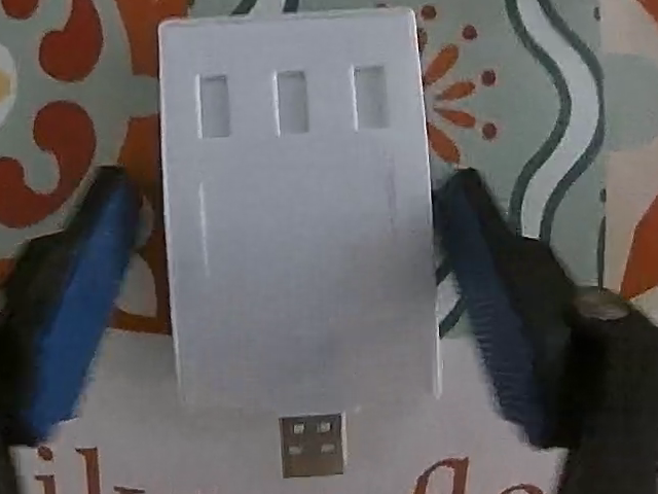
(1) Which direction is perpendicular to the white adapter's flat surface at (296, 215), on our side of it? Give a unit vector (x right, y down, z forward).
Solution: x=0.08, y=0.11, z=-0.99
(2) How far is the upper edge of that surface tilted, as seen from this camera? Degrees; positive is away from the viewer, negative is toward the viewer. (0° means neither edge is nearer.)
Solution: -3
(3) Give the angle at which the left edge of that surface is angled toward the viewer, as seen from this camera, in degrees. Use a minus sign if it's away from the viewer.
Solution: 2
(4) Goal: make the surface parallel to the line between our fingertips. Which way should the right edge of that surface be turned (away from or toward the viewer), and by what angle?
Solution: 0 degrees
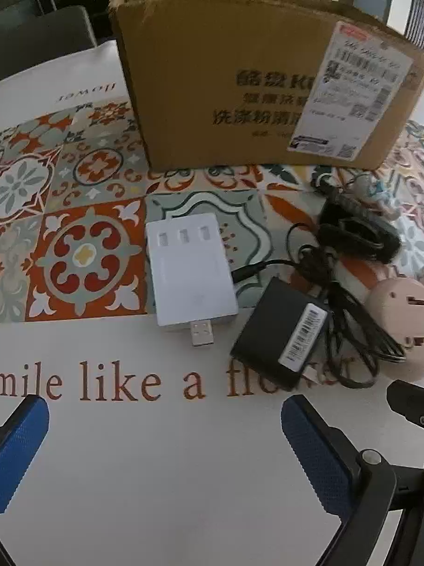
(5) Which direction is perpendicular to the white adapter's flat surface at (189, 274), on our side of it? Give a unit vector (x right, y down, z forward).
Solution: x=0.05, y=-0.42, z=-0.91
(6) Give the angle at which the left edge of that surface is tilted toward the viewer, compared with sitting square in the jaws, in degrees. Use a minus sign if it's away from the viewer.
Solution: -7
